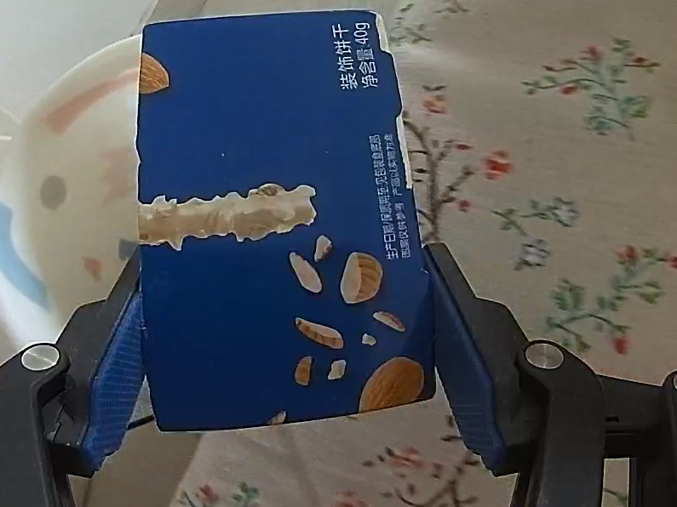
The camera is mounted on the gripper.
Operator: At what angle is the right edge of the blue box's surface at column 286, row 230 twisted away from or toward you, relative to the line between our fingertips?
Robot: 5° away
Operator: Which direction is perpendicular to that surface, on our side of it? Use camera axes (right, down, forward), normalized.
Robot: [0.17, -0.07, -0.98]
